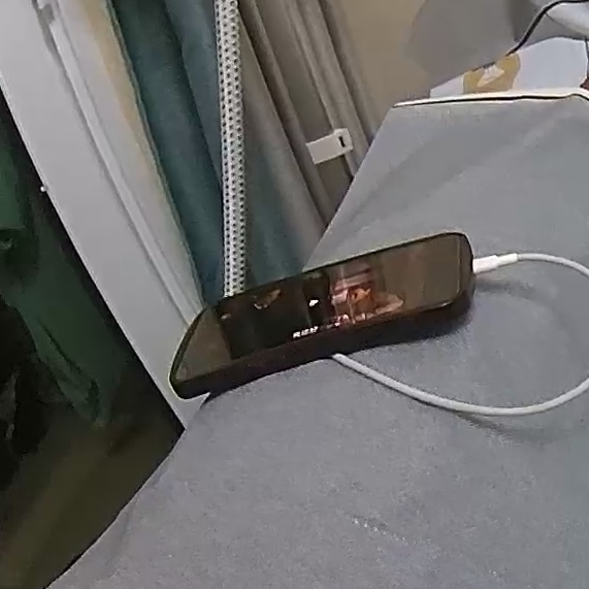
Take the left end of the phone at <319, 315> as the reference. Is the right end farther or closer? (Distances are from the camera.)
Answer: Closer.
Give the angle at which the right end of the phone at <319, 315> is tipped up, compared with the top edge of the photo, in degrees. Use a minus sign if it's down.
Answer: 18
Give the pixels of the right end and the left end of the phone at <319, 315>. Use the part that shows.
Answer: <475, 269> and <167, 369>
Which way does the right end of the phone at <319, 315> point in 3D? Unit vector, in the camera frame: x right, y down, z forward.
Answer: [0.92, -0.27, -0.28]
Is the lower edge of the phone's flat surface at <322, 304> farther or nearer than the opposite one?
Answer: Nearer.
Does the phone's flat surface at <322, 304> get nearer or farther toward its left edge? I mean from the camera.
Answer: Farther.
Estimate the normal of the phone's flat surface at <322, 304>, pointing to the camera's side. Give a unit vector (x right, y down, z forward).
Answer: [-0.37, -0.81, -0.45]
